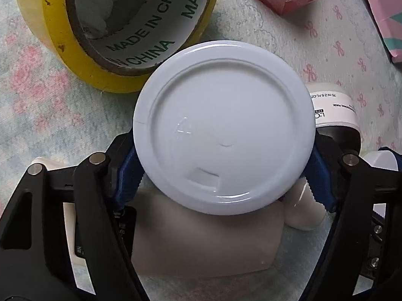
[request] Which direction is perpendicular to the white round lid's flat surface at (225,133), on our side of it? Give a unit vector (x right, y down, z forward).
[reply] (-0.08, 0.25, -0.96)
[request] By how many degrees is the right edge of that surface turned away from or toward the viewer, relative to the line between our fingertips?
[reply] 1 deg away from the viewer
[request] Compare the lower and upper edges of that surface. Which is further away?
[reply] the lower edge
